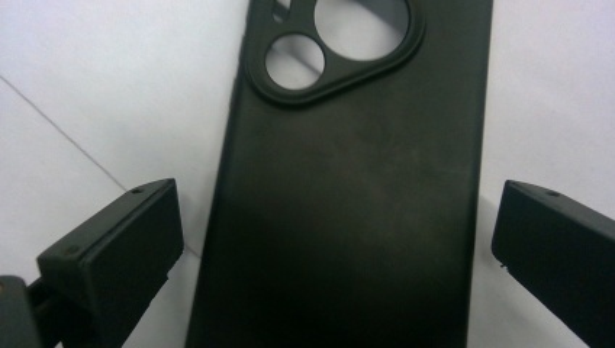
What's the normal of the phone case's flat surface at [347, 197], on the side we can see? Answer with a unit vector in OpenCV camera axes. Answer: x=0.00, y=-0.09, z=-1.00
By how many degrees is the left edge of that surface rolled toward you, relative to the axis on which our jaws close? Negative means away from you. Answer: -1
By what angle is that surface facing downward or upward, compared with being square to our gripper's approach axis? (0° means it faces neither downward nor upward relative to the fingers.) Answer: upward by 23 deg
